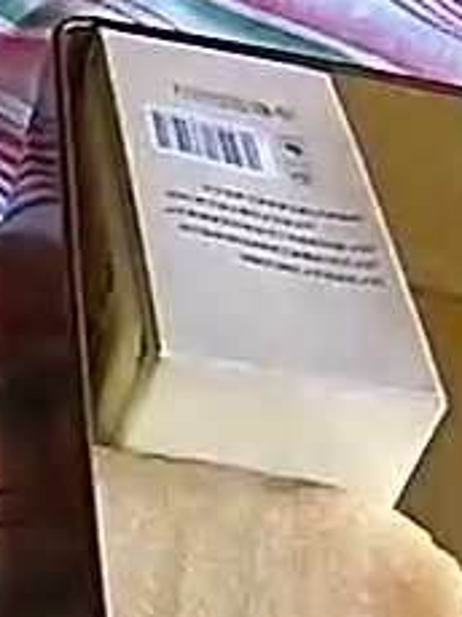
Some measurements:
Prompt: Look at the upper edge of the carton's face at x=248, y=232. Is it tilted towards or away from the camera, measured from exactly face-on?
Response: away

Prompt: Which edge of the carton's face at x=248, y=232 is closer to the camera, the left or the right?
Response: left

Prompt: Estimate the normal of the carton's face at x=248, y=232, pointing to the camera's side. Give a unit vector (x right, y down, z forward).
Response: x=0.34, y=-0.74, z=-0.58

